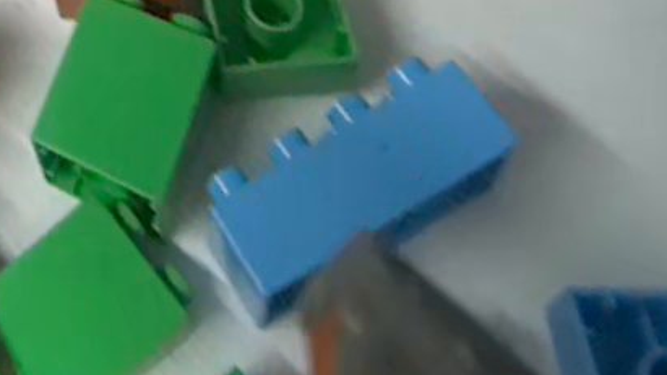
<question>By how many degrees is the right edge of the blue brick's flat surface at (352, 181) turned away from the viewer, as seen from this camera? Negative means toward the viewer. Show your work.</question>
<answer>Normal (right, down, forward): (0.09, -0.30, -0.95)
Result: 6</answer>
